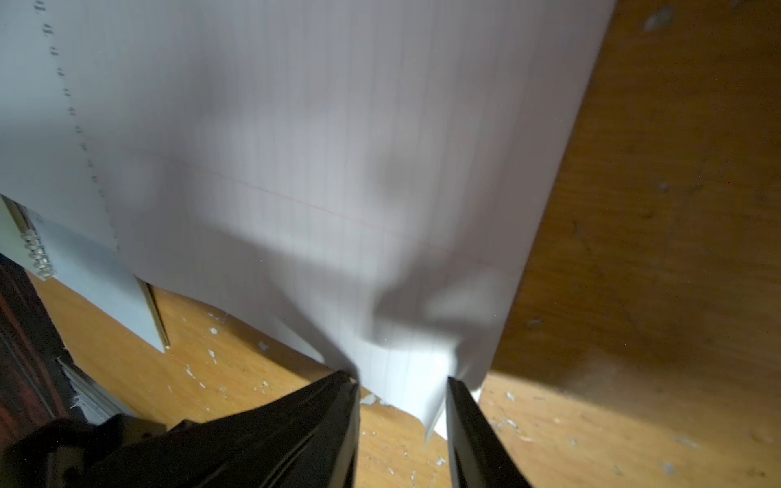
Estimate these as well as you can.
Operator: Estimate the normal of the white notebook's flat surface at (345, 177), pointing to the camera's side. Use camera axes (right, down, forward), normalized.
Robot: [-0.35, 0.44, -0.83]
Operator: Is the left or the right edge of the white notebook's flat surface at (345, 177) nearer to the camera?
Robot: Right.
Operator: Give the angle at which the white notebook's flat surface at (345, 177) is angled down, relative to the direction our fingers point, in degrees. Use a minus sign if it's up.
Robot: 1
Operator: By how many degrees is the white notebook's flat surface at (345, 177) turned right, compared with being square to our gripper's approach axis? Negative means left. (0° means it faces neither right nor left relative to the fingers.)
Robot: -20
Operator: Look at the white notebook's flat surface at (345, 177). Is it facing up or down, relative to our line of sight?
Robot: Down.
